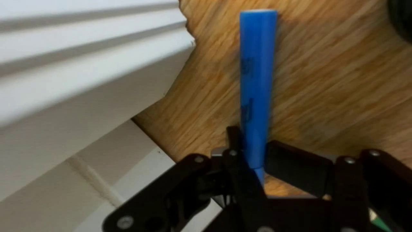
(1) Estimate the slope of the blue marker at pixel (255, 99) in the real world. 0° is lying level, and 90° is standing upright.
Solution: 2°
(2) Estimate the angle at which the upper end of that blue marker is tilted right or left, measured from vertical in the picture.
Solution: 1° right
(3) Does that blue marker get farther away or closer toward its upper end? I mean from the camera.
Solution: closer
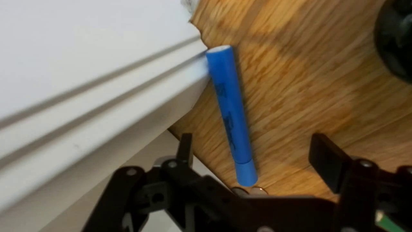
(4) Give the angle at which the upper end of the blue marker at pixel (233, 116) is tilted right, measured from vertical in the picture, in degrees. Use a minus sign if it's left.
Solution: -13
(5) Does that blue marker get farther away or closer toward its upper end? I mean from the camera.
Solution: closer
